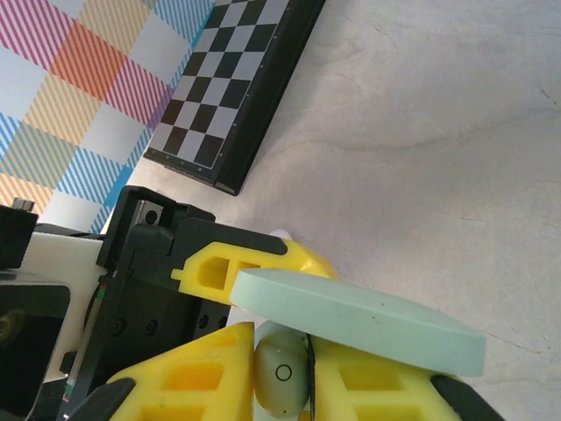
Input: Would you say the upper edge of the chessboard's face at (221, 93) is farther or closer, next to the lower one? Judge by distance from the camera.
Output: Farther
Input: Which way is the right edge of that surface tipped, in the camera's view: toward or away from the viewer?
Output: Toward
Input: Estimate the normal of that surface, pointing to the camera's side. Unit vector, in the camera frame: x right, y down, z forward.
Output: (-0.55, -0.29, -0.78)
